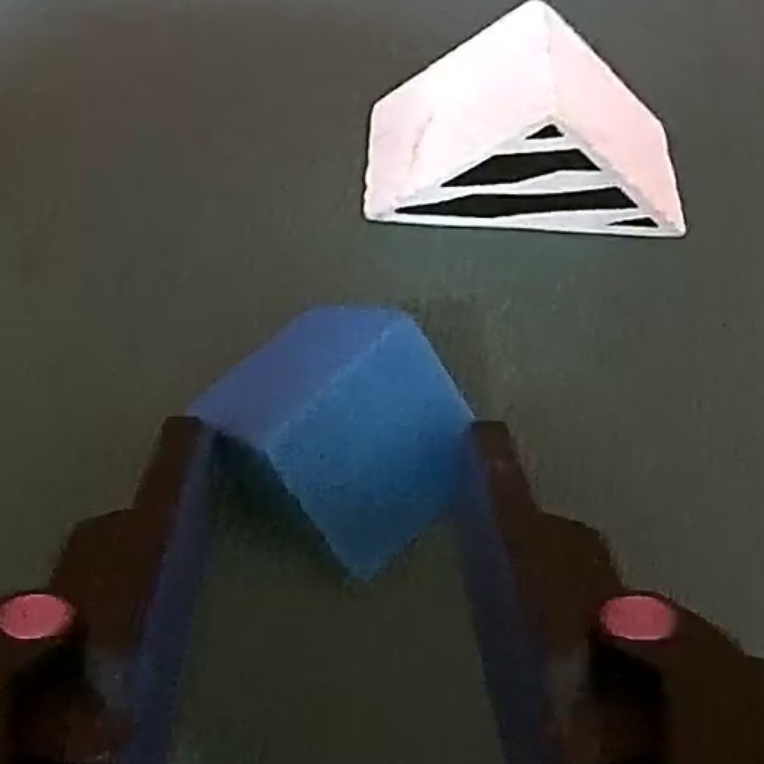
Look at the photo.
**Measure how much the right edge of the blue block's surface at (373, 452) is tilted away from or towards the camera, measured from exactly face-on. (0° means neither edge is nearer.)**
Away from the camera by 33 degrees.

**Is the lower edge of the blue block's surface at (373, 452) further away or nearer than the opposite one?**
Further away.

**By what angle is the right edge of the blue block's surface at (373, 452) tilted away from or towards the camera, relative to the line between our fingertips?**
Away from the camera by 29 degrees.

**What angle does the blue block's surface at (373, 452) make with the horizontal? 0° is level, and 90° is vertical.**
47 degrees.

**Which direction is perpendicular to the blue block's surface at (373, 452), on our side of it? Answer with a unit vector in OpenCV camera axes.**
[0.54, 0.11, -0.83]

